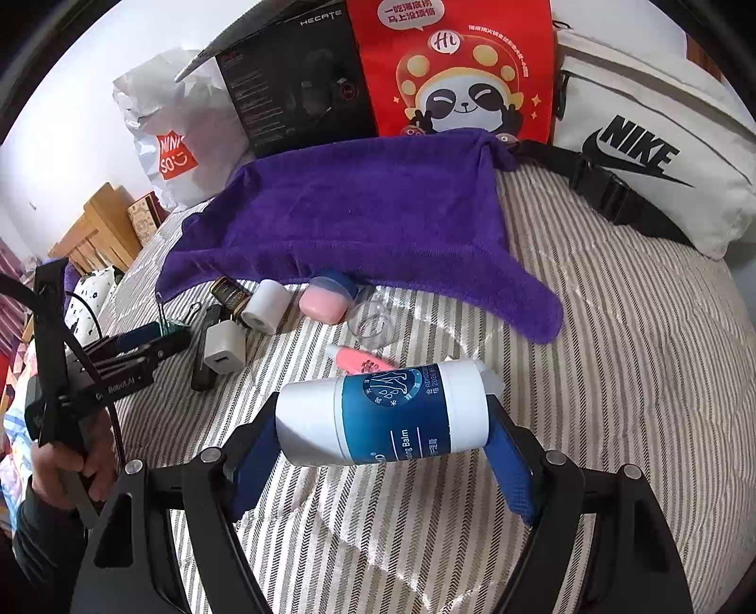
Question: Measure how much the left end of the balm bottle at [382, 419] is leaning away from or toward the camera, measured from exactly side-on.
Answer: 7 degrees away from the camera

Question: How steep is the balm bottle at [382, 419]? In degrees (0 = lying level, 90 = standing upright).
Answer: 3 degrees

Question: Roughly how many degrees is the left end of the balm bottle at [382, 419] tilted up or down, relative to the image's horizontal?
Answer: 8 degrees down

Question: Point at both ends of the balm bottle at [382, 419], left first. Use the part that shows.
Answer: [276, 429] and [486, 399]

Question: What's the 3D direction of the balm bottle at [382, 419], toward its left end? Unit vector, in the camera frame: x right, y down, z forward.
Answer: (-0.98, 0.17, 0.05)

